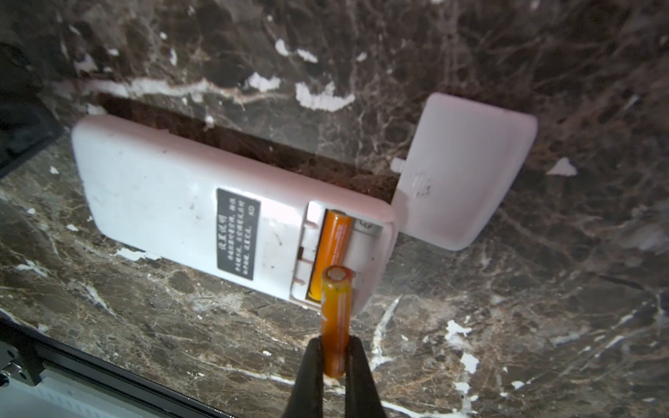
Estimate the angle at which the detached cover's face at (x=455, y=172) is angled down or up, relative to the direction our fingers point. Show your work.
Normal (right, down, forward): [-0.24, 0.41, -0.88]
Fingers: [-0.02, -0.42, 0.91]
Result: 0°
